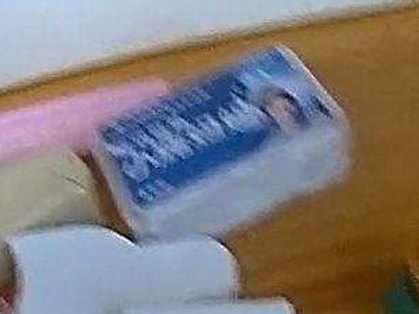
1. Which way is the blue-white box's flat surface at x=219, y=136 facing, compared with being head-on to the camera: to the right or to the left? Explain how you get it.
Normal (right, down, forward): (-0.23, -0.66, -0.71)
Result: left
